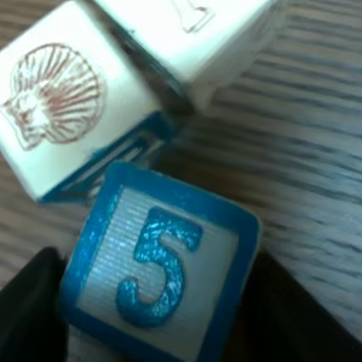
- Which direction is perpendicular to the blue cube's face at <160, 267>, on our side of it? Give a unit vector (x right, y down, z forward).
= x=-0.05, y=-0.12, z=-0.99
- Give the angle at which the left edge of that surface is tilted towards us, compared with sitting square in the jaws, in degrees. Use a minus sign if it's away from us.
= -5
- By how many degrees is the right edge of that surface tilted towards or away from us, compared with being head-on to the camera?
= 6° towards.
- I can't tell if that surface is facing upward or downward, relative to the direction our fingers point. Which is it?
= Up.
